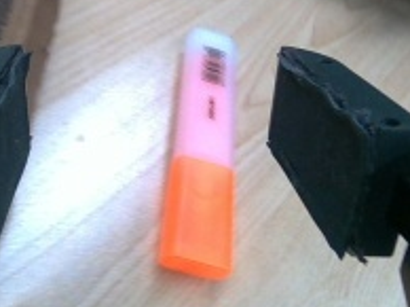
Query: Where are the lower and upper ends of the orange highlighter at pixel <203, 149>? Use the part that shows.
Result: <196, 277> and <210, 28>
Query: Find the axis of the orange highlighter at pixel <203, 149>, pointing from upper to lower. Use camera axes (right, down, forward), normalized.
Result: [-0.05, 0.82, -0.57]
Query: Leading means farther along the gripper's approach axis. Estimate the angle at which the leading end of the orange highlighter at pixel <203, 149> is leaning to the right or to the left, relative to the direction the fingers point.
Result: Right by 11°
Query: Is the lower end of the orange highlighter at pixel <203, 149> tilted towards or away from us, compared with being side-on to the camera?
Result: Towards
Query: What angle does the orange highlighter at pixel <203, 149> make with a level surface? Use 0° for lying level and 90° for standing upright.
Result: 1°
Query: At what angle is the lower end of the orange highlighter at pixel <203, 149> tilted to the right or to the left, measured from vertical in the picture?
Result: Left by 3°
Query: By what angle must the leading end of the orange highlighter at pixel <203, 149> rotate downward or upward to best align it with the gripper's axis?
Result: Turn it down by 30°
